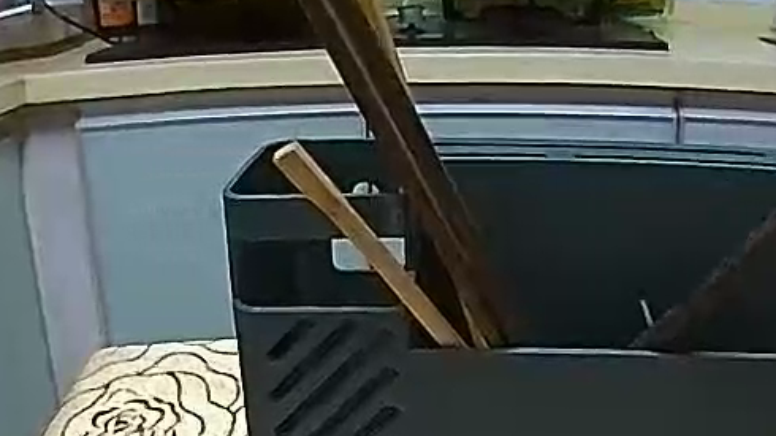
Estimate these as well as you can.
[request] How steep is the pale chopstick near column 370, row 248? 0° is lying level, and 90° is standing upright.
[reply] 54 deg.
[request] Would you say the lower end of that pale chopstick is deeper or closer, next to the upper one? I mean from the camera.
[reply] Deeper.
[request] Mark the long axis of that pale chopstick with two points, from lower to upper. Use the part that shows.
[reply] column 458, row 352 and column 280, row 145
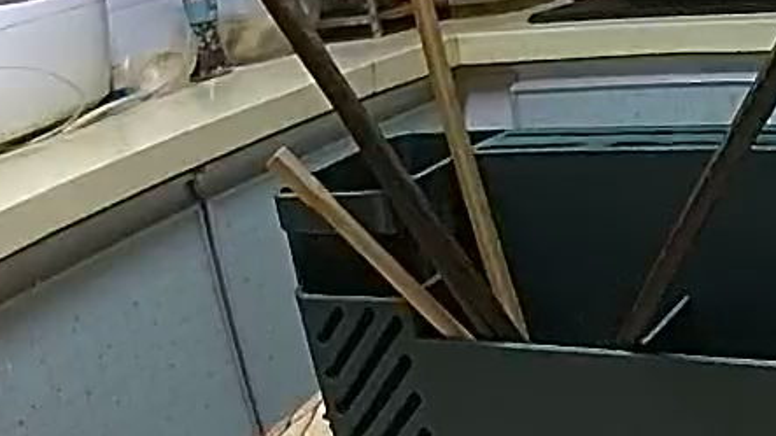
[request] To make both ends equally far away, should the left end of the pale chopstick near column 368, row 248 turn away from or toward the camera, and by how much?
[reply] Turn it away from the camera by 3 deg.
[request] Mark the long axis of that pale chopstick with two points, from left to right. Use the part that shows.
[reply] column 271, row 153 and column 466, row 342
